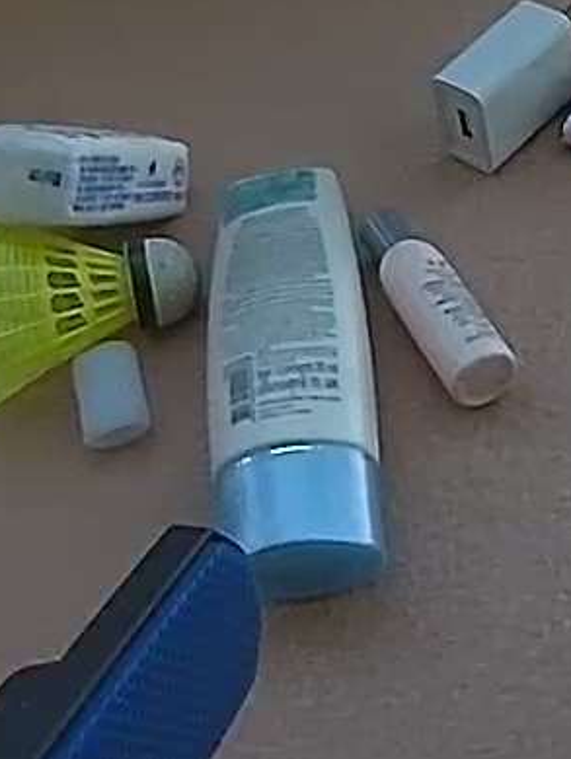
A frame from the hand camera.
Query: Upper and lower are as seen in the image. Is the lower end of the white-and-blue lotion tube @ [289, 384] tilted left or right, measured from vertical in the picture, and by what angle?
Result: right by 5 degrees
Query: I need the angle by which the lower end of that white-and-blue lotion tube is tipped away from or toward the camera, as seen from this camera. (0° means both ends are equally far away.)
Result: toward by 40 degrees
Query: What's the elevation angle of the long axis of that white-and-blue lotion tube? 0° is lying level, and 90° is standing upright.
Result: 1 degree
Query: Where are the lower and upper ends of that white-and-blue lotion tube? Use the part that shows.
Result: [314, 599] and [274, 168]
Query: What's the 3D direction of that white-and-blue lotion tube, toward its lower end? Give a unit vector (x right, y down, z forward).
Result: (0.06, 0.77, -0.63)
